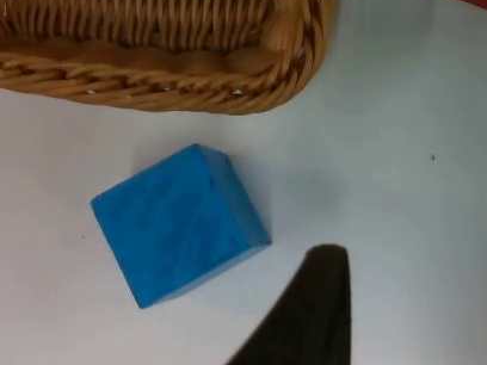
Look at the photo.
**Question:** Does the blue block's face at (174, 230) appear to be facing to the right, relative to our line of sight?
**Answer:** No

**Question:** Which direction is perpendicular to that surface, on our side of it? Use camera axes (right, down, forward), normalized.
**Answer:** x=-0.21, y=-0.05, z=-0.98

